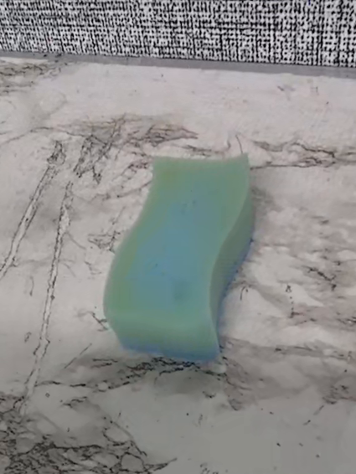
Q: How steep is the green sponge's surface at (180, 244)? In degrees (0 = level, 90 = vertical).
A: 1°
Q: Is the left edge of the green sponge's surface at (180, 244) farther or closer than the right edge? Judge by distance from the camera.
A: farther
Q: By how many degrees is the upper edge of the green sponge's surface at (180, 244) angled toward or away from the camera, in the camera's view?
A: 43° away
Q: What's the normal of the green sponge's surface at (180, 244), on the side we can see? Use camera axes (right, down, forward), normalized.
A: [-0.21, -0.67, -0.71]
